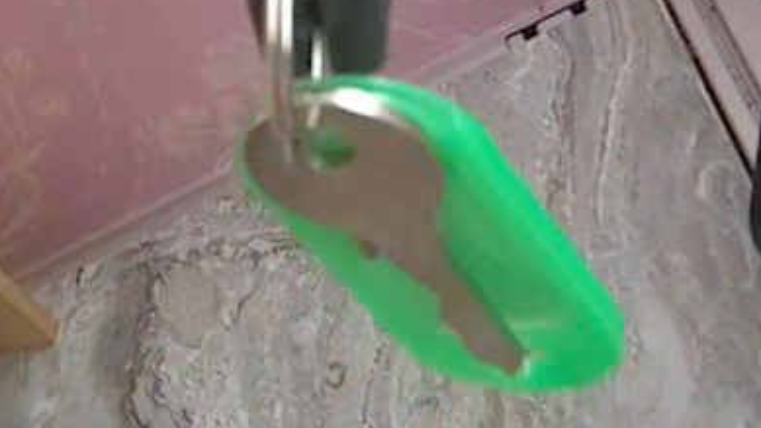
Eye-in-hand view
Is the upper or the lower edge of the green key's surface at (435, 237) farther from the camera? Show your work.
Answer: Normal (right, down, forward): [-0.01, 0.79, -0.62]
Result: the lower edge
